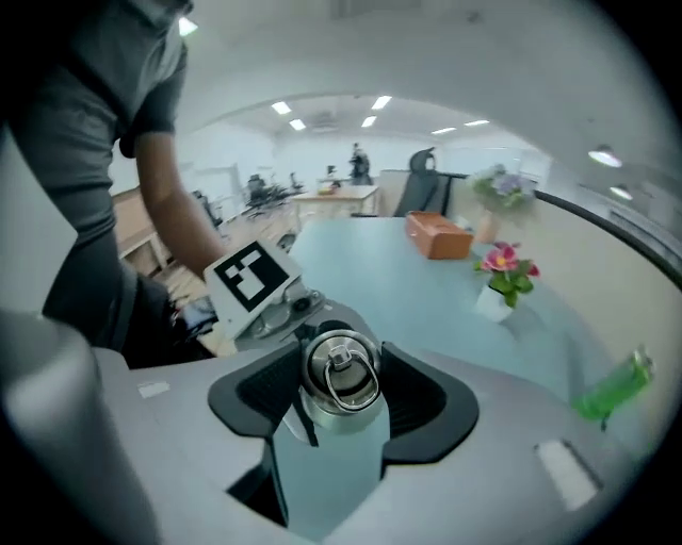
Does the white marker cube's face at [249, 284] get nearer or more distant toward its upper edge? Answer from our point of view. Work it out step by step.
Normal (right, down, forward): x=0.44, y=-0.36, z=-0.82
Result: more distant
